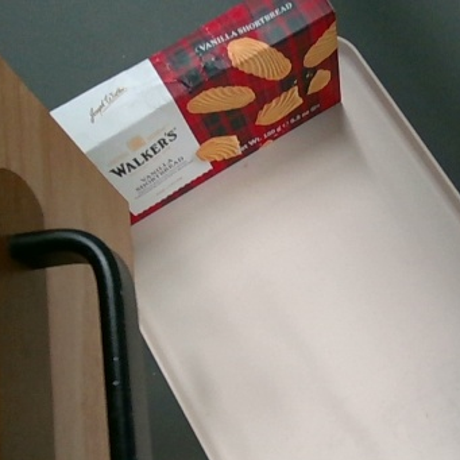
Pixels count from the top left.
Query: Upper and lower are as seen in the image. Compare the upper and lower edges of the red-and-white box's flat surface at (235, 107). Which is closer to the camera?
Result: The upper edge
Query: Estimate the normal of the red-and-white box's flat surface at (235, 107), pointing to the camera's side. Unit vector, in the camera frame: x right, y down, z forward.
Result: (0.44, 0.78, -0.45)
